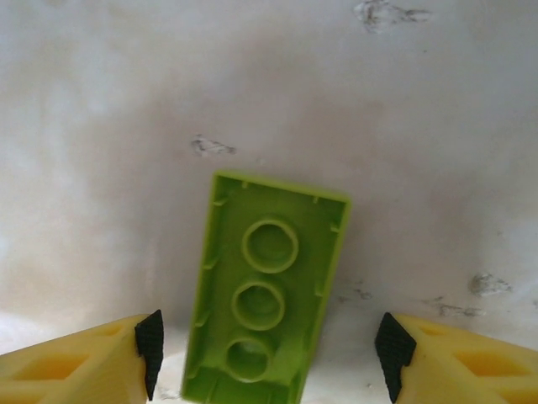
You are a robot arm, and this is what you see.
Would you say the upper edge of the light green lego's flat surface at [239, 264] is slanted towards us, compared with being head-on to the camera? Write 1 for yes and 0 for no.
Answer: 1
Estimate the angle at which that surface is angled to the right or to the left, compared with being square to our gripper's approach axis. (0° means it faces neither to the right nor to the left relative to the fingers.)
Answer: 10 deg to the left
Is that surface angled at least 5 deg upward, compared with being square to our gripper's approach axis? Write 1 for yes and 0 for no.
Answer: 1
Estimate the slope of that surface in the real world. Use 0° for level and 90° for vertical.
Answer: 2 deg
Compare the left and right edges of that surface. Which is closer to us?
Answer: the right edge
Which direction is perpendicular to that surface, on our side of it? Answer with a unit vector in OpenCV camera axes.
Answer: [-0.16, 0.19, -0.97]
